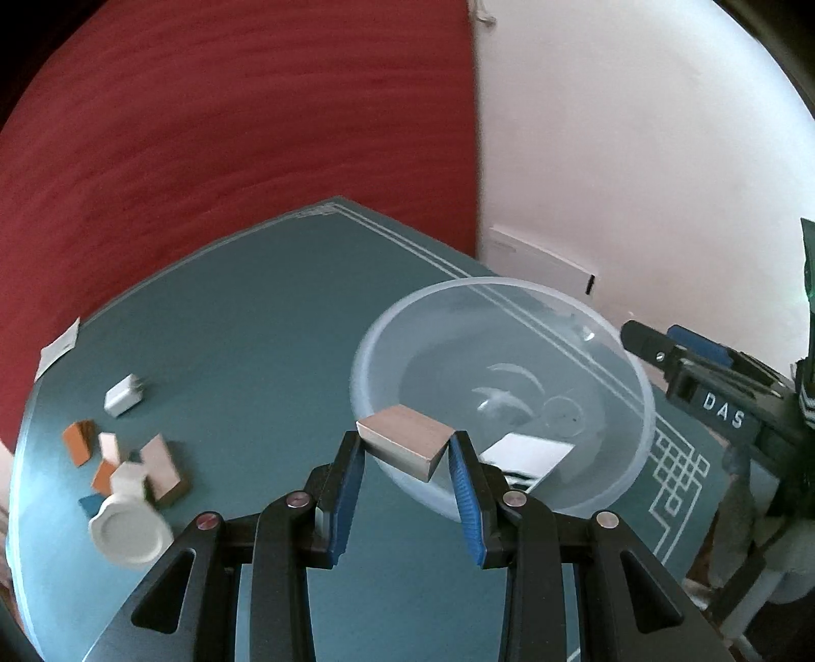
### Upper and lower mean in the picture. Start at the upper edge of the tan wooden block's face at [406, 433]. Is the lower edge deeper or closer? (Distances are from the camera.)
Closer.

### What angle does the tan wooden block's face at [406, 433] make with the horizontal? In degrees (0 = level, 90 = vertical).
18°.

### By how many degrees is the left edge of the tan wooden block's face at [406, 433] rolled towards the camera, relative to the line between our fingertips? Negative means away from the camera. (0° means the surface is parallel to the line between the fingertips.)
6

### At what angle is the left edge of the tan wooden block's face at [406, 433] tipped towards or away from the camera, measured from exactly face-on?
9° towards the camera.

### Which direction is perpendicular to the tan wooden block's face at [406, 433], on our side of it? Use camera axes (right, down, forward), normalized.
x=0.11, y=-0.89, z=-0.44

